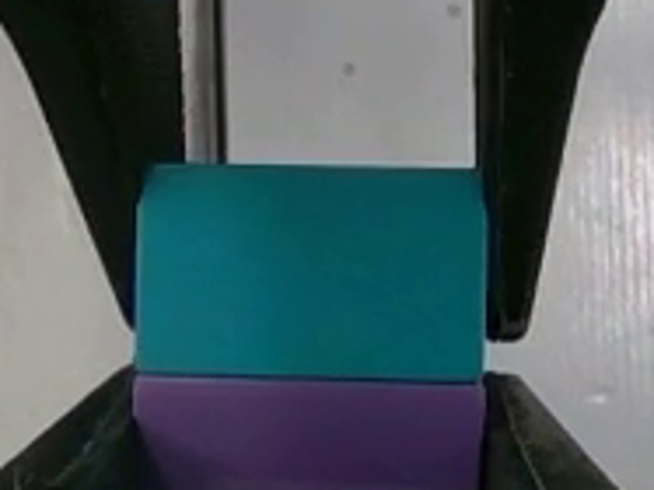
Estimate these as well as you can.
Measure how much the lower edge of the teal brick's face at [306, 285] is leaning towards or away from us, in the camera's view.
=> 0 deg
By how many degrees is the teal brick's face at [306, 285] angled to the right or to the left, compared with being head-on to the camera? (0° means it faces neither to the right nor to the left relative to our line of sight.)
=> to the left by 5 deg
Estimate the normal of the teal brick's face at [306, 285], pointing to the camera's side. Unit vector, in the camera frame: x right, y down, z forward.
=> (-0.07, -0.03, -1.00)
